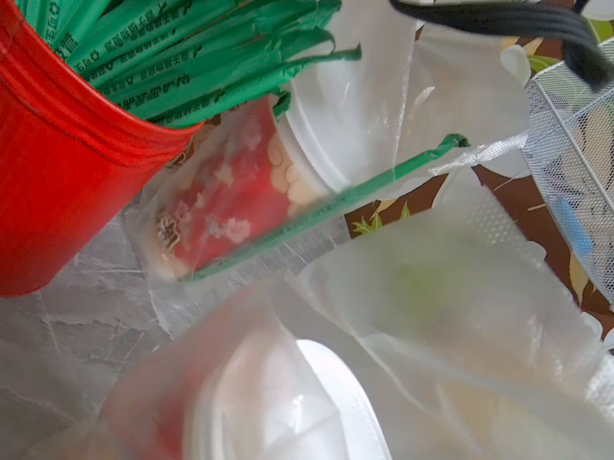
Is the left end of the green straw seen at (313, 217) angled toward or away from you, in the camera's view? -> away
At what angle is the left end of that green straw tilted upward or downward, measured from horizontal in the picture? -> down by 28°
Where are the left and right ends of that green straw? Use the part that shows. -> (187, 283) and (467, 137)
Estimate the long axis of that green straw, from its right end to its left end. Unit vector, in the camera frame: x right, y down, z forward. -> [-0.81, 0.36, 0.46]
